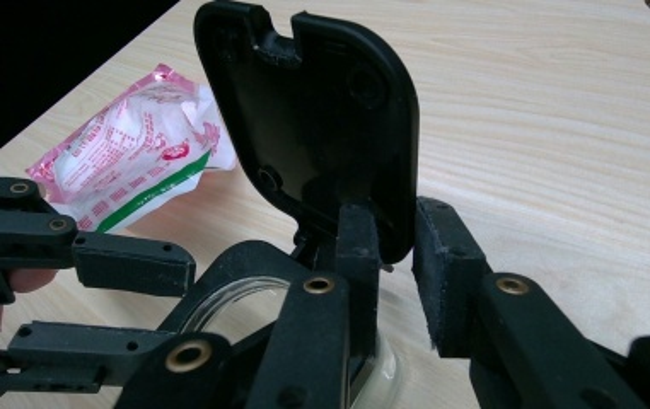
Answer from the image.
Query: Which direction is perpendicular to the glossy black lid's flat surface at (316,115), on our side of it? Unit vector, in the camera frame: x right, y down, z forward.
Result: [-0.59, 0.62, -0.52]
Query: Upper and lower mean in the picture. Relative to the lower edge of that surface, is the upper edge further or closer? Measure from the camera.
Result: Closer.
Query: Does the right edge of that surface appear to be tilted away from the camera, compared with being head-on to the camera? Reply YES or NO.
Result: NO
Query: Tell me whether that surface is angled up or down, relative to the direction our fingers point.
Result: Down.
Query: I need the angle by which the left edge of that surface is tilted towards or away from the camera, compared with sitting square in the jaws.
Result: 33 degrees away.
